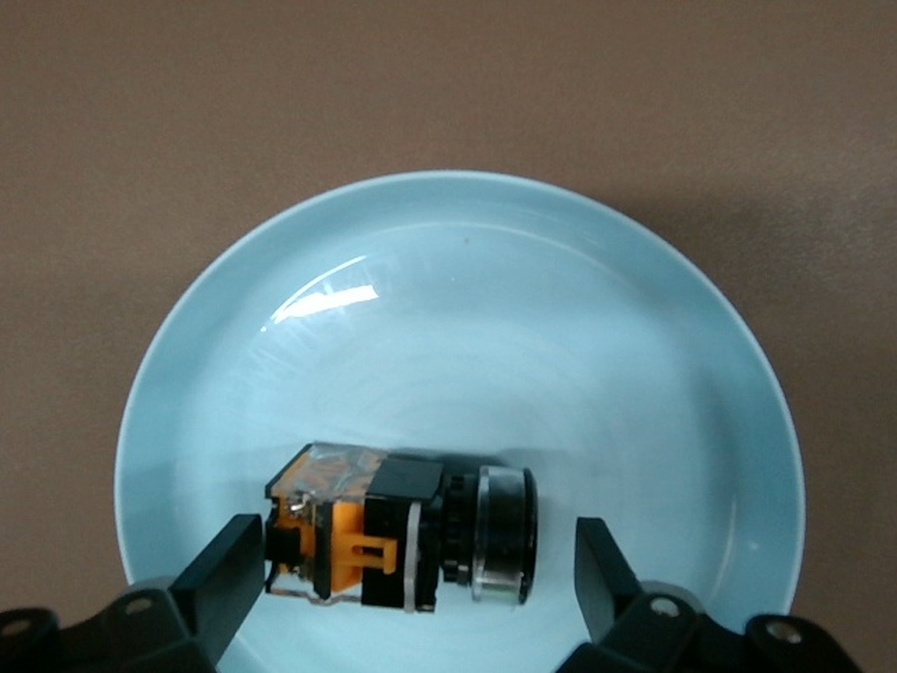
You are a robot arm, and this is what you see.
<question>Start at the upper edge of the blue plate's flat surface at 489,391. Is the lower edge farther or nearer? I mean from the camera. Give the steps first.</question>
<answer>Normal (right, down, forward): [-0.11, 0.13, -0.99]
Result: Farther</answer>
